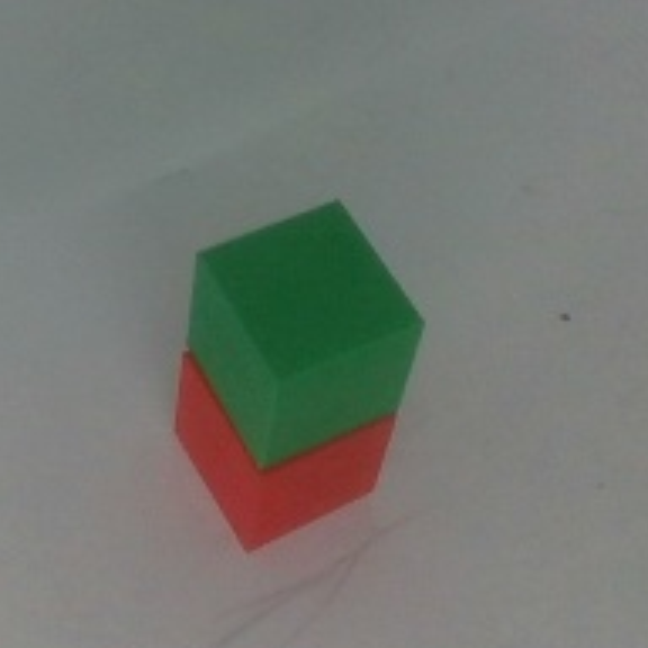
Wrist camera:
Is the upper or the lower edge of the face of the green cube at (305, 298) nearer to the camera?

Lower.

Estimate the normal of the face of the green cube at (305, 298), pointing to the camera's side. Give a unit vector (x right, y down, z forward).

(0.09, -0.58, -0.81)

